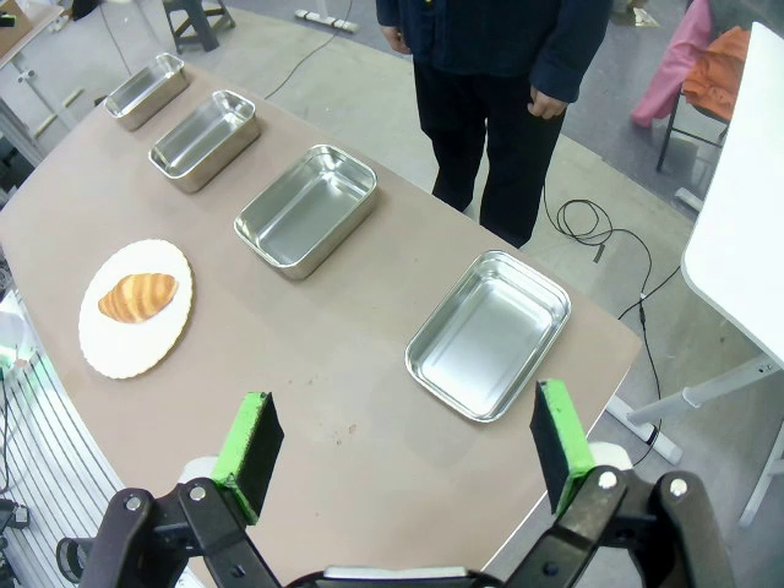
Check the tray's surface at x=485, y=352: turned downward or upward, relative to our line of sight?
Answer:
up
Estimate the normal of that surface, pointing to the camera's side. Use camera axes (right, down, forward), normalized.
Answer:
[-0.09, -0.38, -0.92]
